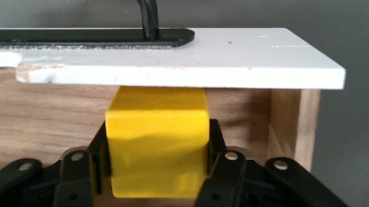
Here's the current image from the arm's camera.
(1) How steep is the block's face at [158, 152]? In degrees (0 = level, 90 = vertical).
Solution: 6 degrees.
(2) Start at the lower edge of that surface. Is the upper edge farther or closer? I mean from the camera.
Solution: Closer.
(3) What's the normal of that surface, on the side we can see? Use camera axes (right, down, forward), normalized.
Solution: x=0.04, y=0.40, z=-0.92
